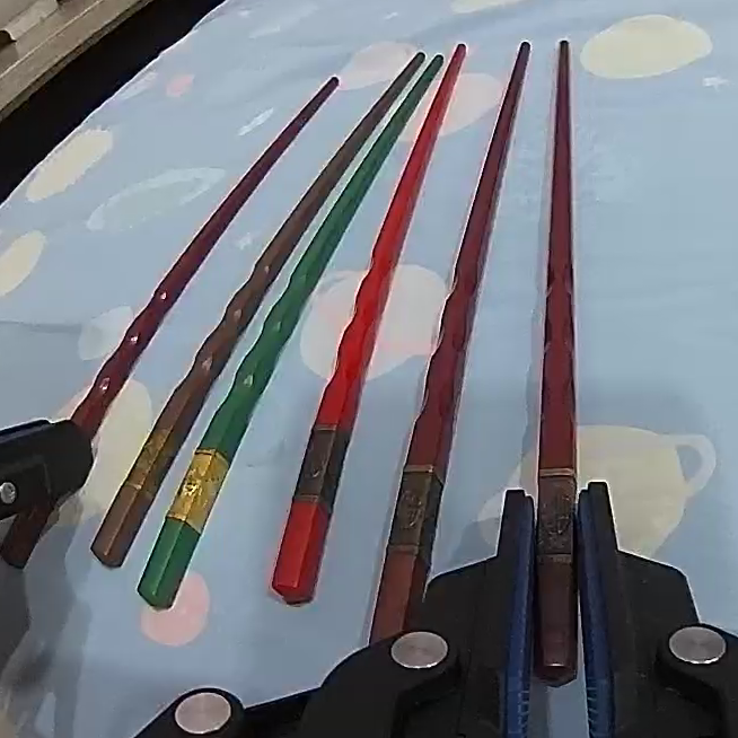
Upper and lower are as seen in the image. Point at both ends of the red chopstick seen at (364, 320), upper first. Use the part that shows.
(462, 44) and (288, 602)
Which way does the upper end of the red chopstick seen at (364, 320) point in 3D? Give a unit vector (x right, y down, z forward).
(0.22, -0.76, 0.61)
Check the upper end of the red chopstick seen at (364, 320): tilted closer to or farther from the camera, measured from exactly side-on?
Farther
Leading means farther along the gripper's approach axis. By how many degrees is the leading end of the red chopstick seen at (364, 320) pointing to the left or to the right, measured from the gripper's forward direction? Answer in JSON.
{"direction": "right", "degrees": 3}
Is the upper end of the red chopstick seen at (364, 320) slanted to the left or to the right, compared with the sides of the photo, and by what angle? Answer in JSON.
{"direction": "right", "degrees": 17}
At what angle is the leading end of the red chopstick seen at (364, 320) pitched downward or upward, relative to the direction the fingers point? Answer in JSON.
{"direction": "up", "degrees": 33}
